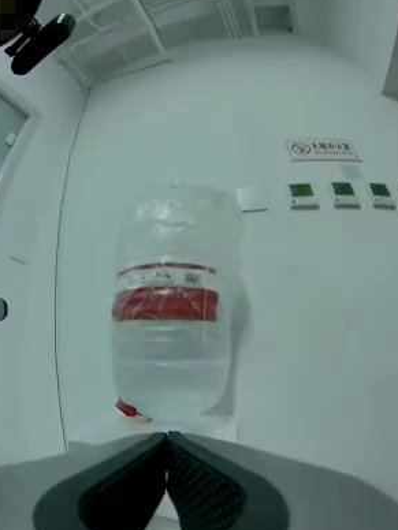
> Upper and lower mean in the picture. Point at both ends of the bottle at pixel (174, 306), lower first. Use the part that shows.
(166, 423) and (180, 185)
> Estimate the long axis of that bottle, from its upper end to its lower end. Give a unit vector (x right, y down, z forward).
x=-0.03, y=0.93, z=-0.37
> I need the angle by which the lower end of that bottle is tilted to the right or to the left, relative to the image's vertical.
3° left
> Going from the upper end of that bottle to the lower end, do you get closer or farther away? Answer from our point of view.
closer
